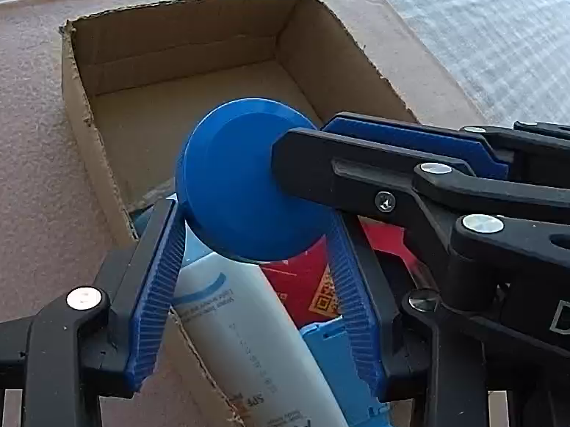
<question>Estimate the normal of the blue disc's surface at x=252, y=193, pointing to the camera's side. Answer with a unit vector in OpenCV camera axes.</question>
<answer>x=0.21, y=-0.01, z=-0.98</answer>
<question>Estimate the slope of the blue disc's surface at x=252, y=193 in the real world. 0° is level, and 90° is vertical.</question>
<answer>27°</answer>
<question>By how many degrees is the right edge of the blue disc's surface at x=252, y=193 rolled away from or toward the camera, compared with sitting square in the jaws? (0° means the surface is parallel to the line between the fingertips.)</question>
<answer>8° away</answer>
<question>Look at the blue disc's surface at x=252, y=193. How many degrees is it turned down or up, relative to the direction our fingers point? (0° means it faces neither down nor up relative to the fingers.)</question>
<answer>31° up</answer>
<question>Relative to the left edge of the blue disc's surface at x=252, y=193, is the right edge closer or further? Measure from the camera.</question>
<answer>Further</answer>
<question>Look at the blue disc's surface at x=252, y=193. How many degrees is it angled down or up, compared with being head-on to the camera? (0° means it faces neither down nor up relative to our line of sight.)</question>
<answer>3° up</answer>
